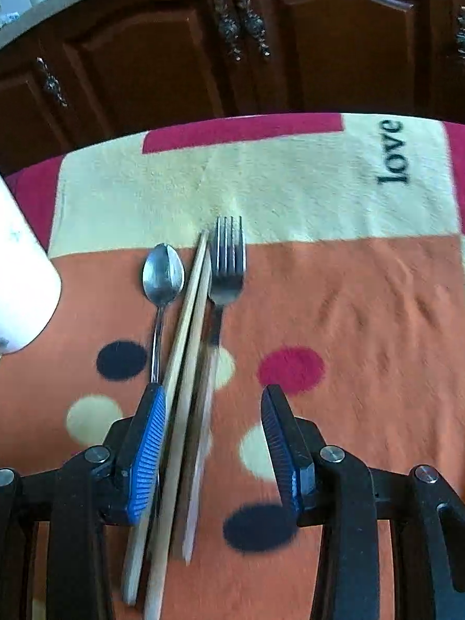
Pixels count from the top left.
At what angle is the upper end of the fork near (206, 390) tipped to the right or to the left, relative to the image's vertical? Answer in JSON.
{"direction": "right", "degrees": 10}
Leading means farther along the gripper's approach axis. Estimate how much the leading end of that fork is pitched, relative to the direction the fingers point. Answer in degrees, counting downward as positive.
-45
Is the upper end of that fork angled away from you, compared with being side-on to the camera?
yes
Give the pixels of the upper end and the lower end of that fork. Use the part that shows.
(235, 216) and (176, 561)
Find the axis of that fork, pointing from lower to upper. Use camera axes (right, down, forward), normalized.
x=0.12, y=-0.85, z=0.52
